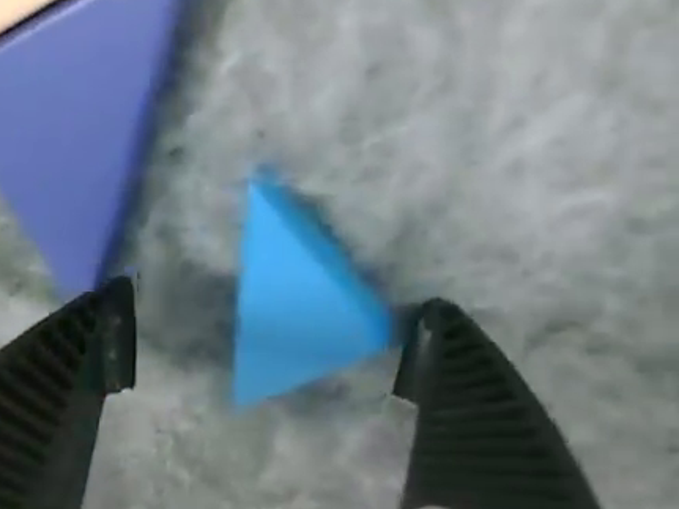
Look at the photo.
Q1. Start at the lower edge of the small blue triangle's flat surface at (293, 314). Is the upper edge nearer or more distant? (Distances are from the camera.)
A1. nearer

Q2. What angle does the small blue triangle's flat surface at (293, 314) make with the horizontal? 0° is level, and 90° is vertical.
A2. 3°

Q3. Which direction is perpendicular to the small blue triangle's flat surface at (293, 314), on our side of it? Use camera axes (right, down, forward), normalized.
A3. (0.02, 0.51, -0.86)

